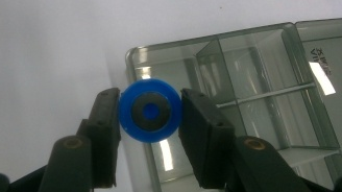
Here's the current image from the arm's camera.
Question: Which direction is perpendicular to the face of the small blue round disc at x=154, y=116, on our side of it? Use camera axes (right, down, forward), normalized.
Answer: (0.05, 0.25, -0.97)

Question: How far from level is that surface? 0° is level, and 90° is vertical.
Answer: 28°

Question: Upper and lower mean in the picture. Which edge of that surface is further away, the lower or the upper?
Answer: Lower

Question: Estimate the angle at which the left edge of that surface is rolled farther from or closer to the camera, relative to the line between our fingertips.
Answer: Farther by 7°

